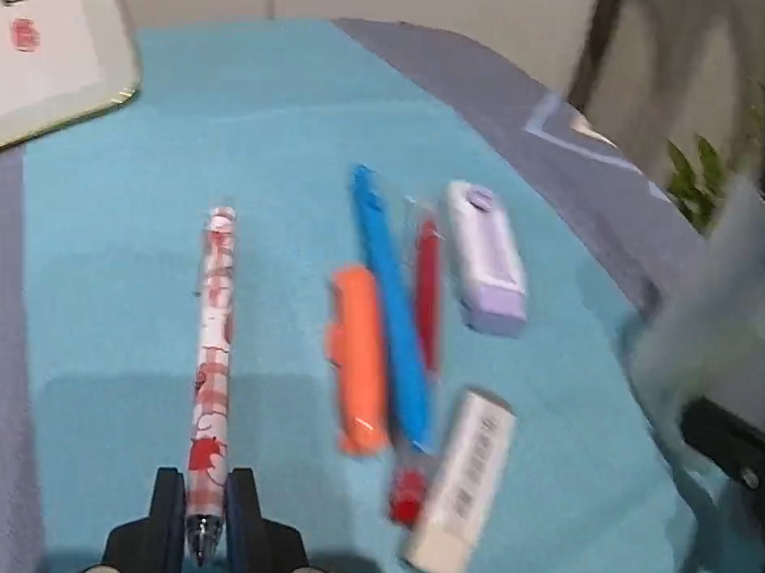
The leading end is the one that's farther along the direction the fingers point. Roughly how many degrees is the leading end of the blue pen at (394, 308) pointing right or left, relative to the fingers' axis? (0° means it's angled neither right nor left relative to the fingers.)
6° right

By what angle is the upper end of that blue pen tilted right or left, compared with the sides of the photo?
13° left

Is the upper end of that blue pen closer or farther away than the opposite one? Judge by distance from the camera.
farther away

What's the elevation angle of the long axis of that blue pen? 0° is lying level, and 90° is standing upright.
4°

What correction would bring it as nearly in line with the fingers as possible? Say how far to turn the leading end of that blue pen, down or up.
turn it 36° down

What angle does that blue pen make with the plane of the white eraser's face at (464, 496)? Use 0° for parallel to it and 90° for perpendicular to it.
7°

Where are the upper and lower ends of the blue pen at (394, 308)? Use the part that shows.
(355, 166) and (422, 453)

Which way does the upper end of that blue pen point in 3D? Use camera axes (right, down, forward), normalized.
(-0.16, -0.68, 0.72)

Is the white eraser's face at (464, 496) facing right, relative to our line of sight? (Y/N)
Y

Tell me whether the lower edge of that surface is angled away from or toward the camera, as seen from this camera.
toward

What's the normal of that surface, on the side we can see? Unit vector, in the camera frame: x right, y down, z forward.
(0.28, -0.64, -0.71)

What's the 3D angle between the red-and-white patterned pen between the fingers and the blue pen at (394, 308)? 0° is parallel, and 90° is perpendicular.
4°

